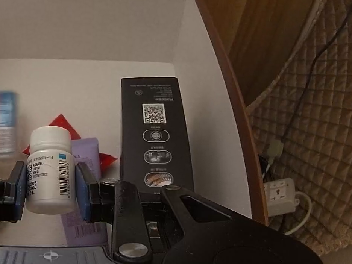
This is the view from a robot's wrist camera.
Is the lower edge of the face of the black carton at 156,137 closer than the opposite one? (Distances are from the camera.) yes
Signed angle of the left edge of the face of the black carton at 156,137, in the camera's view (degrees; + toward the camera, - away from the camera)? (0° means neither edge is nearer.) 7
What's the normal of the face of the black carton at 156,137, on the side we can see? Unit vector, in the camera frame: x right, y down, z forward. x=0.15, y=-0.53, z=-0.83
